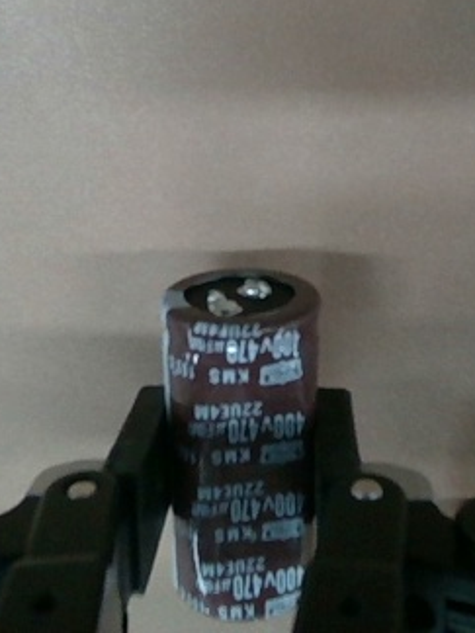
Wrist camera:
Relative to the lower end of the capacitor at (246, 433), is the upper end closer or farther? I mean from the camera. Closer.
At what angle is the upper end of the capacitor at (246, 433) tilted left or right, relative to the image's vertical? Left by 1 deg.
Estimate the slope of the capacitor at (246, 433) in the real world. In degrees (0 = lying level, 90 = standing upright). 5 deg.
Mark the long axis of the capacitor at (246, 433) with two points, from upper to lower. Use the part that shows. (244, 270) and (249, 618)
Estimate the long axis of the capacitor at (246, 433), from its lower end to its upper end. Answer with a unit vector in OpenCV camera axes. [-0.02, -0.95, -0.32]
